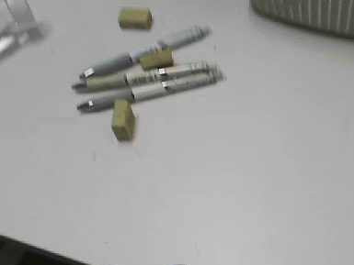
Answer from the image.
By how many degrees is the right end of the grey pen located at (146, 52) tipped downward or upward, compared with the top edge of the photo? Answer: upward by 21 degrees
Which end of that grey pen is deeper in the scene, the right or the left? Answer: the right end
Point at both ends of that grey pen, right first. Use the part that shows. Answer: (208, 27) and (80, 78)
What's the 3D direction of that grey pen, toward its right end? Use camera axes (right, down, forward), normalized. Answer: [0.89, -0.44, 0.16]
